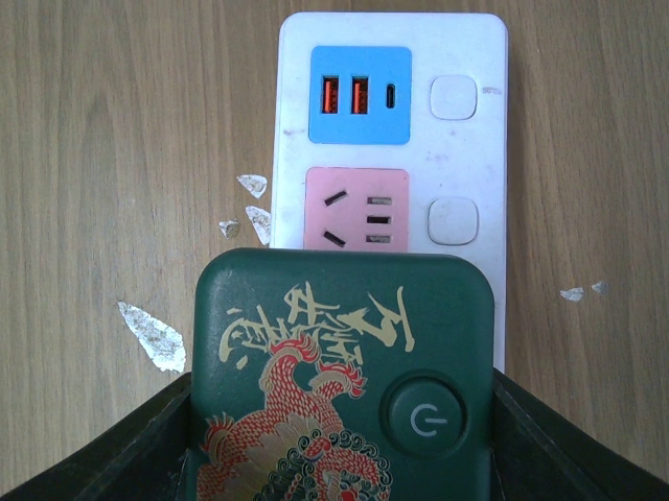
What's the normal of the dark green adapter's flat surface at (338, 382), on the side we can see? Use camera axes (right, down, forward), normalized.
x=-0.05, y=-0.08, z=-1.00
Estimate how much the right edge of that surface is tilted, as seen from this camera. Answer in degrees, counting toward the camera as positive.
3
